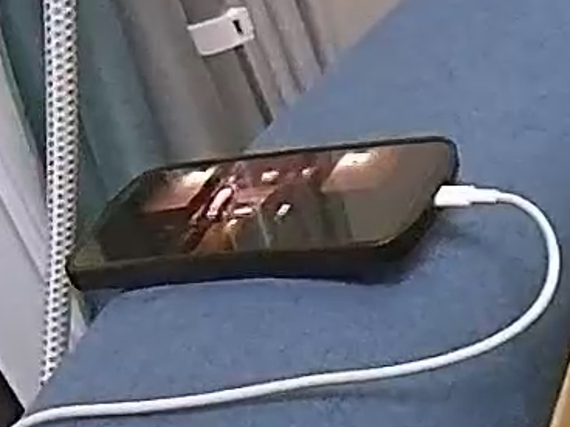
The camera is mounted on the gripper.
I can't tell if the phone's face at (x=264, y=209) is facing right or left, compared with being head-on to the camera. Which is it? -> Left
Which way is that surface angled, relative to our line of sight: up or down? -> Up
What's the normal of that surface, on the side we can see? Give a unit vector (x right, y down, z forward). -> [-0.33, -0.82, -0.48]
